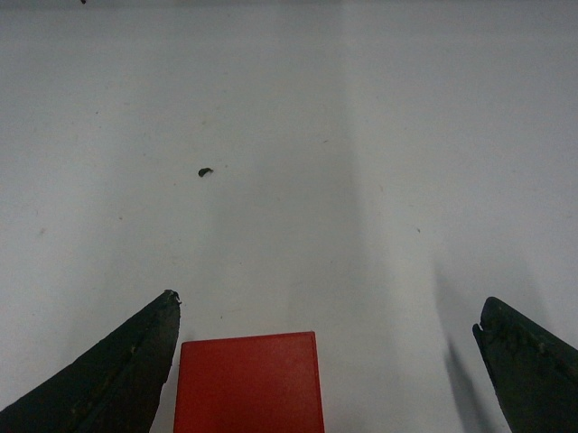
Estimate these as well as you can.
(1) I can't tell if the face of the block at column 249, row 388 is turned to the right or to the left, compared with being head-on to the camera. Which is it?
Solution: Left
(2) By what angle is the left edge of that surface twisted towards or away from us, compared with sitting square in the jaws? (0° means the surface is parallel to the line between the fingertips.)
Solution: Away by 5 degrees
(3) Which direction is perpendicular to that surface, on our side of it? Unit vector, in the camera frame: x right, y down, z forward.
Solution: x=-0.10, y=-0.51, z=-0.86
